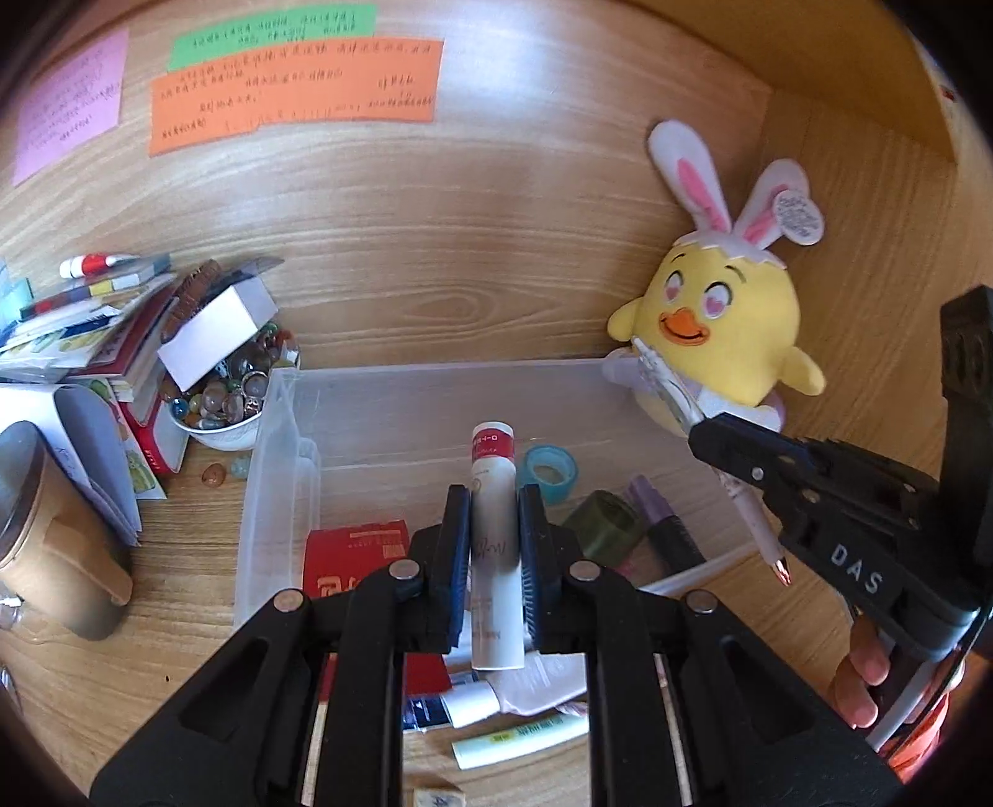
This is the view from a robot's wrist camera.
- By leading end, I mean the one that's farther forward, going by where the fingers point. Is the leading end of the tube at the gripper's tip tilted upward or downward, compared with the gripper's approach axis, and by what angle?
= up by 39 degrees
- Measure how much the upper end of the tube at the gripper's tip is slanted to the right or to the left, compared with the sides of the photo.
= left by 2 degrees
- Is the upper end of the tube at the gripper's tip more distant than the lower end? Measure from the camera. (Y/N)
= Y
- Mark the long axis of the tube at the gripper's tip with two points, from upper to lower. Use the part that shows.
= (492, 421) and (498, 671)
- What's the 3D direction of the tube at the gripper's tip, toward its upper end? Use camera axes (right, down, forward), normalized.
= x=-0.03, y=-0.81, z=0.58
